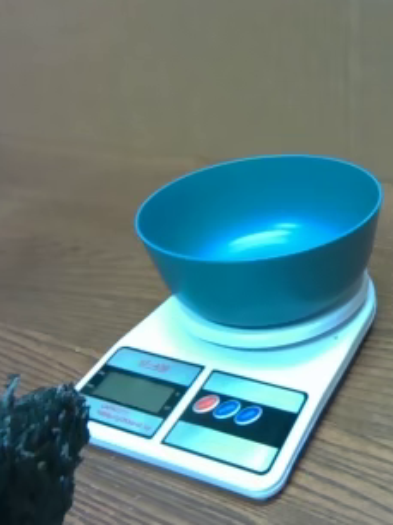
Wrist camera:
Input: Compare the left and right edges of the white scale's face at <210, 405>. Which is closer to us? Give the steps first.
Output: Normal (right, down, forward): x=-0.23, y=-0.80, z=-0.56
Result: the right edge
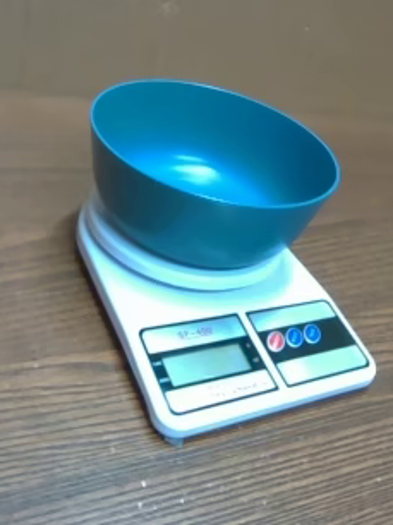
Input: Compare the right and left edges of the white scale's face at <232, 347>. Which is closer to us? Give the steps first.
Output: Normal (right, down, forward): x=0.29, y=-0.69, z=-0.66
Result: the left edge
